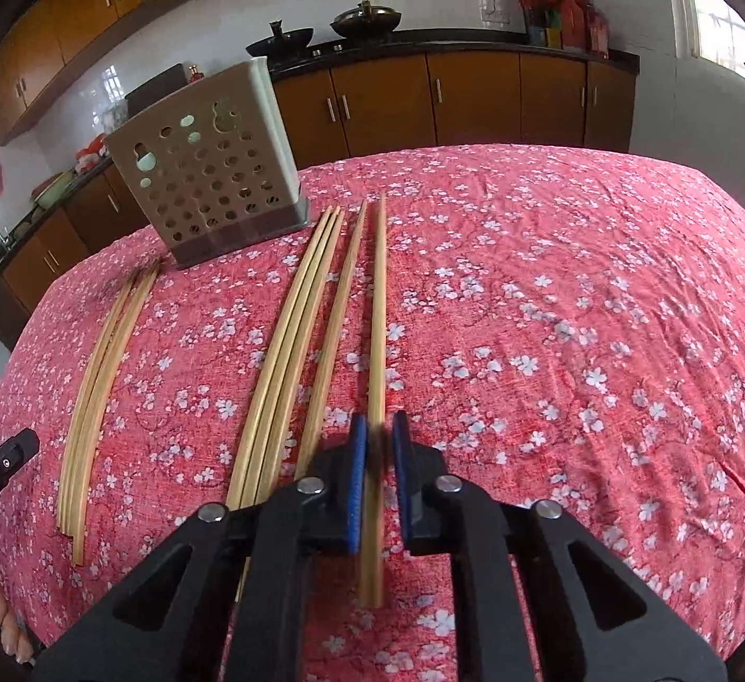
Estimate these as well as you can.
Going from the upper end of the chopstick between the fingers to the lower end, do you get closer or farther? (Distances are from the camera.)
Closer.
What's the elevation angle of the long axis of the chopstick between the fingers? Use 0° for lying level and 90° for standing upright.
0 degrees.
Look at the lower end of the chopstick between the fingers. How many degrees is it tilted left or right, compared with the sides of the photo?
Left by 1 degree.
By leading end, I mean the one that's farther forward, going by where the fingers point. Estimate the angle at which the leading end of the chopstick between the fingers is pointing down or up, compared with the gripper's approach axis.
Up by 37 degrees.
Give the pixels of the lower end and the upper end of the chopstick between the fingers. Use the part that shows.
(371, 607) and (381, 193)
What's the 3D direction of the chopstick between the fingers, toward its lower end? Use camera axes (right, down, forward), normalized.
x=-0.03, y=0.79, z=-0.62
